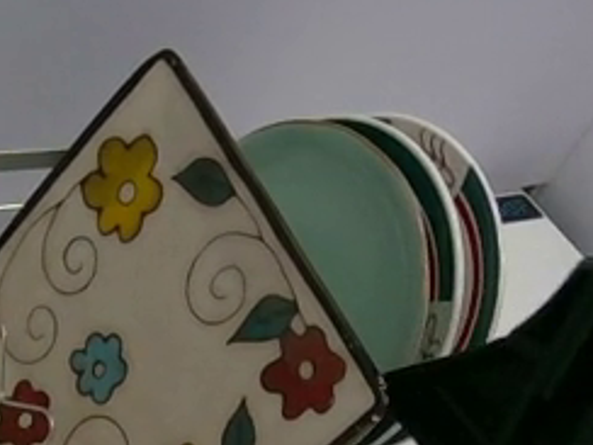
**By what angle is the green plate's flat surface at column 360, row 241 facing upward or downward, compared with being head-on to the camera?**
8 degrees up.

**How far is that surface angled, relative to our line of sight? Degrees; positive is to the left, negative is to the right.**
37

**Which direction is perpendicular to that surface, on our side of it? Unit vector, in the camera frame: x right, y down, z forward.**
(-0.65, -0.12, -0.75)

